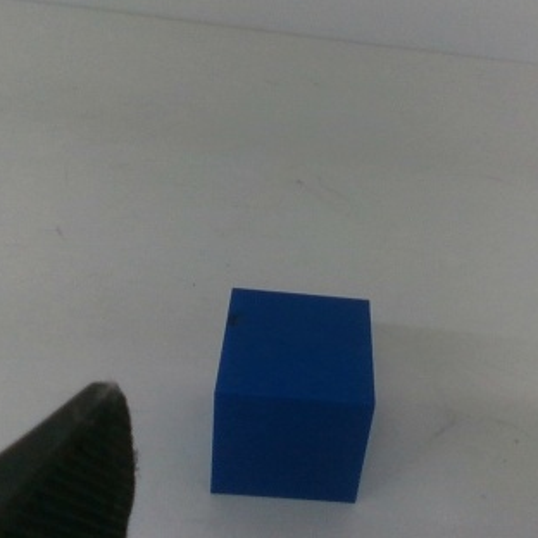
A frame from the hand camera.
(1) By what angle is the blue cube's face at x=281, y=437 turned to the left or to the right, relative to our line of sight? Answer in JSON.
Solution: {"direction": "left", "degrees": 5}
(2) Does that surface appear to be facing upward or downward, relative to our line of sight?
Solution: Down
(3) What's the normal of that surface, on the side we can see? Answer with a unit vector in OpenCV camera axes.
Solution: (-0.07, 0.65, -0.75)
